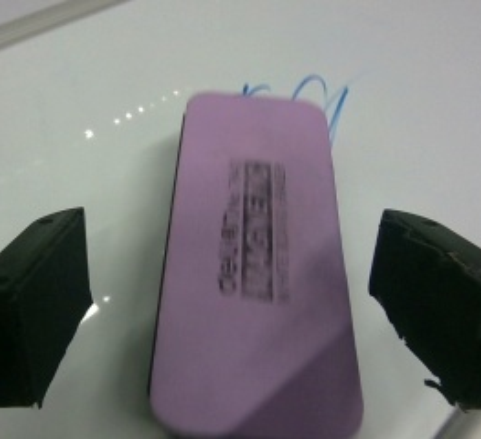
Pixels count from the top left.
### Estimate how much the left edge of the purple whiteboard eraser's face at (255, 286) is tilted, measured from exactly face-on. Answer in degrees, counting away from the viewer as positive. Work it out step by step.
Normal (right, down, forward): x=0.14, y=-0.52, z=-0.84
Result: -11

